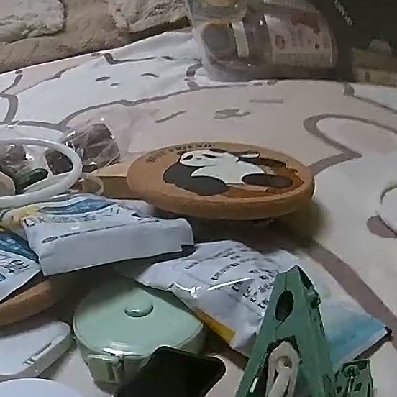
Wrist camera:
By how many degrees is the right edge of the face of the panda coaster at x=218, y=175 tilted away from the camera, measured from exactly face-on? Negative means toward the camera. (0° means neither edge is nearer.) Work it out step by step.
Normal (right, down, forward): x=-0.02, y=-0.92, z=-0.38
Result: -2
